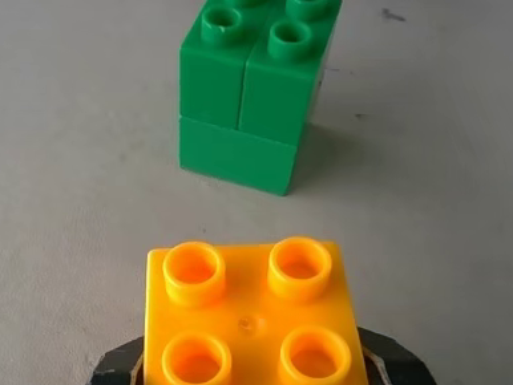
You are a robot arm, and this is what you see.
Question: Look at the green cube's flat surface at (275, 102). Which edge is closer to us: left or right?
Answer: right

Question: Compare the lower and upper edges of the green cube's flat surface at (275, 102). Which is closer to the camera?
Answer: upper

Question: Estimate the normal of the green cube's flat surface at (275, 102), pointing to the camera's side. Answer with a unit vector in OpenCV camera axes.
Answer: x=-0.24, y=0.69, z=-0.68

